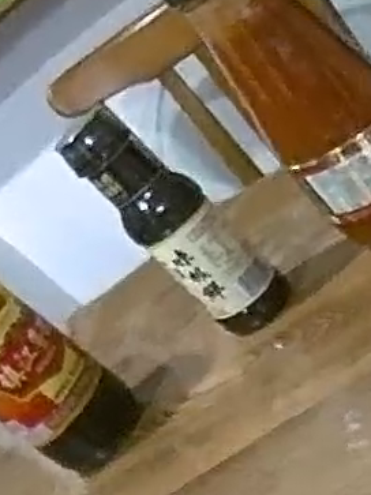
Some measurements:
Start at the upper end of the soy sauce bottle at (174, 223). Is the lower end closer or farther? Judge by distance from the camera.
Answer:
Farther
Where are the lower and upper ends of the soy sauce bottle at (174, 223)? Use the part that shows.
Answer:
(267, 324) and (79, 125)
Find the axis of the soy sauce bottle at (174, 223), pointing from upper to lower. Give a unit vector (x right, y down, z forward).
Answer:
[0.65, 0.73, 0.21]
